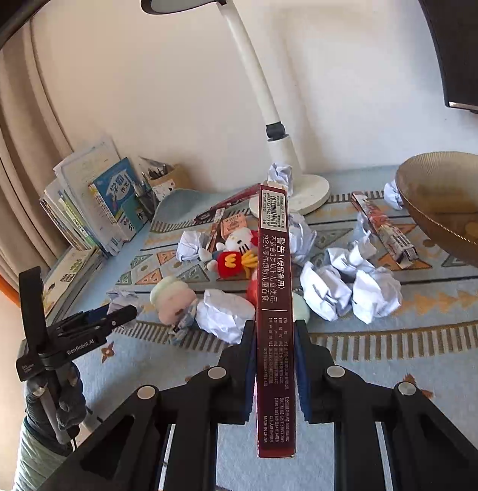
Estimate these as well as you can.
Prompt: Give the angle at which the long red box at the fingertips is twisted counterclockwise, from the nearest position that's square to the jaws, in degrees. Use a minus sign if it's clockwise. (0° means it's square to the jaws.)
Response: 1

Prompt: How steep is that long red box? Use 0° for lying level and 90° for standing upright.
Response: 21 degrees

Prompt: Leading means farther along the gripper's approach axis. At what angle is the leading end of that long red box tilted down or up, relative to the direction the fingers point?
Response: up by 51 degrees

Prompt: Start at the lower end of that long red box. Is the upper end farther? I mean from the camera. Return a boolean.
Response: true

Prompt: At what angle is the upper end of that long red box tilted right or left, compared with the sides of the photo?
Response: left by 1 degree

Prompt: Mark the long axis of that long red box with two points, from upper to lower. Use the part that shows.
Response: (273, 185) and (276, 457)

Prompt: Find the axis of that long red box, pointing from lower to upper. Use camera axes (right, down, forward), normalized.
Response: (0.06, -0.86, 0.50)

